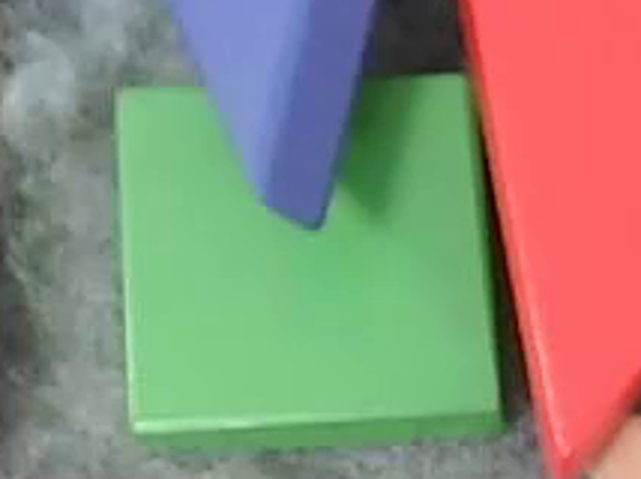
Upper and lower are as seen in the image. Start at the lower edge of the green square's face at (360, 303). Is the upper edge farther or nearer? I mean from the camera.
Farther.
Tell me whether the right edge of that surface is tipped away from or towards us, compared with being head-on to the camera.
Towards us.
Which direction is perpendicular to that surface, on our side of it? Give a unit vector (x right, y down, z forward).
[-0.19, -0.20, -0.96]
